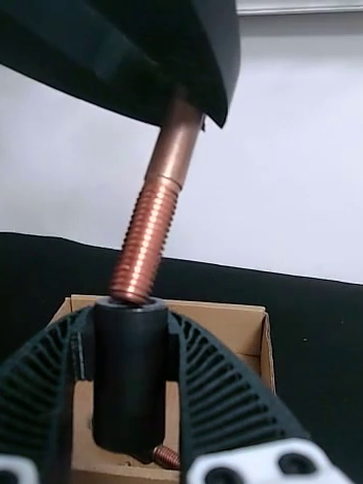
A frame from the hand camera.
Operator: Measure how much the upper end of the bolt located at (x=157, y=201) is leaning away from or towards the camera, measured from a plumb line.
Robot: Away by 30 deg.
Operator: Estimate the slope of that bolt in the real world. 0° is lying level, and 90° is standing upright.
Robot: 55 deg.
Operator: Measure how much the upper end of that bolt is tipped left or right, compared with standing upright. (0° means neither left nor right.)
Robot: Right by 21 deg.
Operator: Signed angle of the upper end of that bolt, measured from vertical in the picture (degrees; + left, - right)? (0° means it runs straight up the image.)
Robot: -17
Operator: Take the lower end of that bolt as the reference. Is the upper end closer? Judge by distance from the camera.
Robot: No.
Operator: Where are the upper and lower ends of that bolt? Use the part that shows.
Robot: (x=190, y=95) and (x=126, y=302)
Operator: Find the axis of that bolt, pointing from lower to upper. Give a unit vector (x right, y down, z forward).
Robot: x=0.28, y=-0.95, z=0.13
